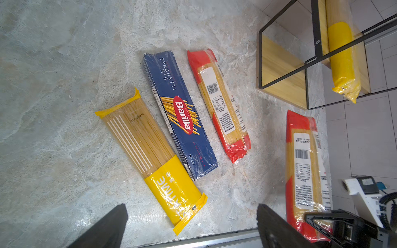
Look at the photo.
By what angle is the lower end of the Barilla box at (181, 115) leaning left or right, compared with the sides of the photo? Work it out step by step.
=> Ends: lower (205, 175); upper (154, 49)
Result: Right by 22°
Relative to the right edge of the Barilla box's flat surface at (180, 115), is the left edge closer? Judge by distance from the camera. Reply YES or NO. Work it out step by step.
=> Normal (right, down, forward): x=0.52, y=-0.16, z=-0.84
Result: YES
